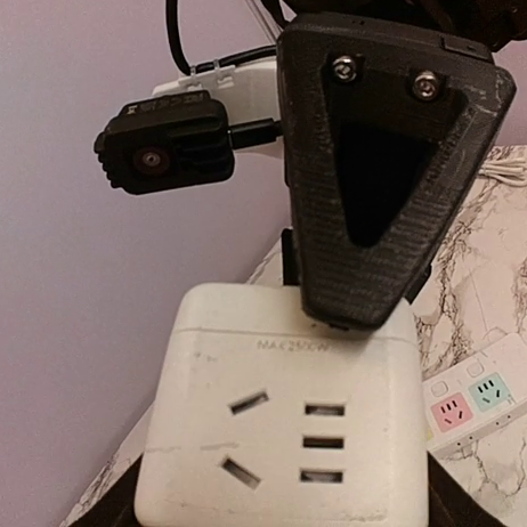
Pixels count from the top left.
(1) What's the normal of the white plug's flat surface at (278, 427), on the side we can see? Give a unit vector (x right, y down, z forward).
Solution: x=-0.10, y=-0.60, z=-0.79
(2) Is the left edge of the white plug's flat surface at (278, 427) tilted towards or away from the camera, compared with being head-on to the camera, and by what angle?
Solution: 4 degrees away
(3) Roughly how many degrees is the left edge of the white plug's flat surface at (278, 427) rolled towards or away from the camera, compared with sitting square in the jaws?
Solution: 3 degrees away
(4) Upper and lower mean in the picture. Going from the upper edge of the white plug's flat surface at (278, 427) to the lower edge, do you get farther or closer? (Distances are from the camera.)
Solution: Closer
